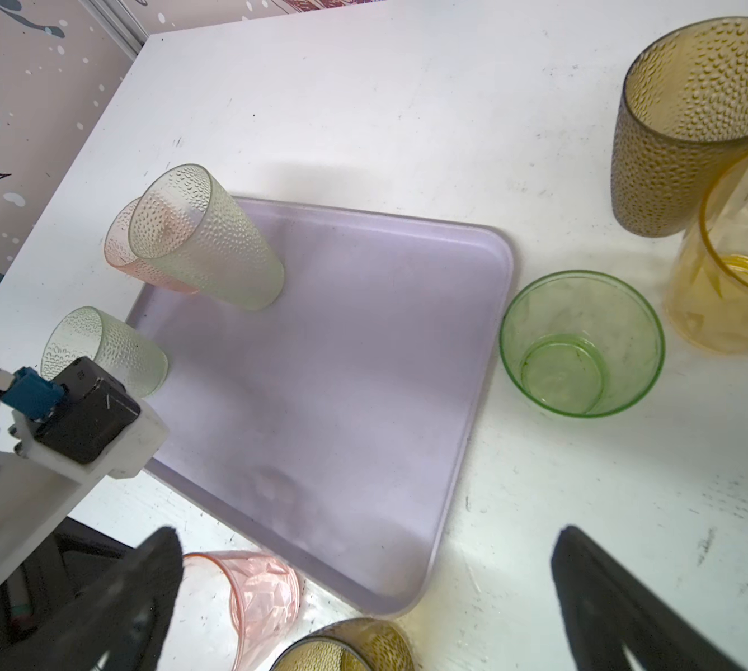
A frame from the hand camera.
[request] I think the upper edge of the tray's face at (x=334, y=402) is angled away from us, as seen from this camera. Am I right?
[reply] yes
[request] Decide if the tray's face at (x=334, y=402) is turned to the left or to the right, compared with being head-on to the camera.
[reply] left
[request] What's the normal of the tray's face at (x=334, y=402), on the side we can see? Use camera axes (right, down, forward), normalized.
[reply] (-0.34, -0.33, -0.88)
